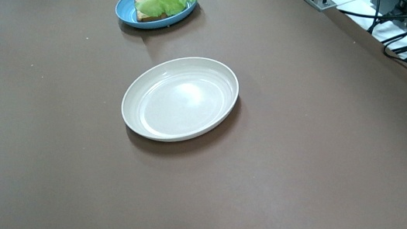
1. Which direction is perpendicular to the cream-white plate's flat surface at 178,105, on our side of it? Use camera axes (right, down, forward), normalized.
[-0.22, -0.69, -0.69]
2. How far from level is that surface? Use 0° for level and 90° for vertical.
1 degree
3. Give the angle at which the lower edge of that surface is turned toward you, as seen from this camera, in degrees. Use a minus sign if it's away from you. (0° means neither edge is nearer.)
47
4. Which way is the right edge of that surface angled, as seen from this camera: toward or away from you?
toward me
